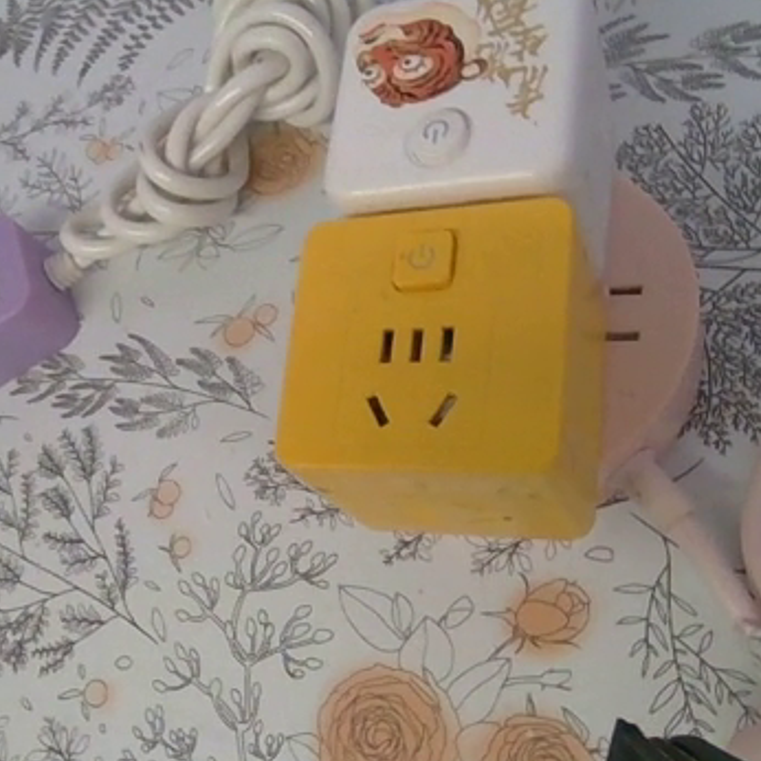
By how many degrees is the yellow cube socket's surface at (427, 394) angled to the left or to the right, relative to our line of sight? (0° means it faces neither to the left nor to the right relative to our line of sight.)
to the left by 16 deg
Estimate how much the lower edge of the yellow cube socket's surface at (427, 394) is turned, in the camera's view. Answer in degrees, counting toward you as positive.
20
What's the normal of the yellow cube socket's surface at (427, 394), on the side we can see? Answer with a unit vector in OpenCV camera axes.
x=-0.31, y=-0.34, z=-0.89
